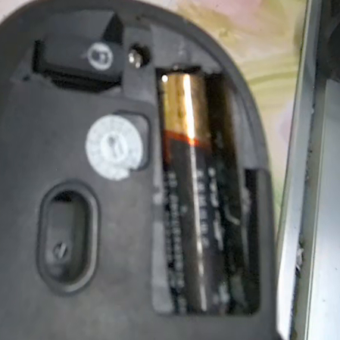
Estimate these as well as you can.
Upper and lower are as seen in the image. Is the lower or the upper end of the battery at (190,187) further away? Upper
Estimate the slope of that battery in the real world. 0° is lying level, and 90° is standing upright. 6°
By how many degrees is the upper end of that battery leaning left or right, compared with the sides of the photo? 4° left
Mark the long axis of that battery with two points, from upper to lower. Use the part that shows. (183,70) and (199,313)
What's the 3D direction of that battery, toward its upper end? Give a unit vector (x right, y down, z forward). x=-0.05, y=-0.98, z=0.21
